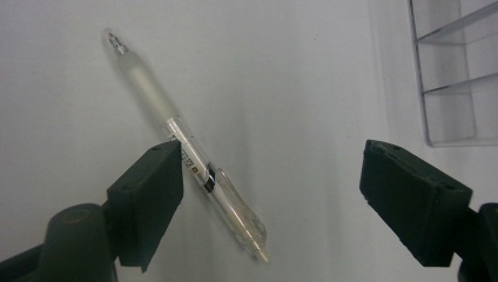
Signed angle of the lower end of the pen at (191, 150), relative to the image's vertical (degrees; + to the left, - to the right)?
-36

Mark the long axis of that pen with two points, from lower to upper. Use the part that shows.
(270, 259) and (104, 29)

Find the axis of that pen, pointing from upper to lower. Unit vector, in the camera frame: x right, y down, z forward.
x=0.56, y=0.82, z=0.11

